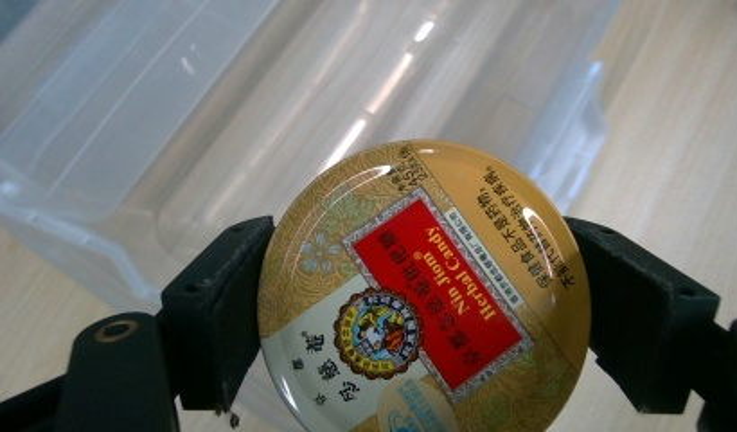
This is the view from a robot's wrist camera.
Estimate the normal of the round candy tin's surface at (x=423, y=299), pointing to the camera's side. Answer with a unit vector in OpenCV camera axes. x=-0.06, y=-0.10, z=-0.99
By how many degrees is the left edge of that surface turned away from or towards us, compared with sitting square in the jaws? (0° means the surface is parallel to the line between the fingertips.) 2 degrees away.
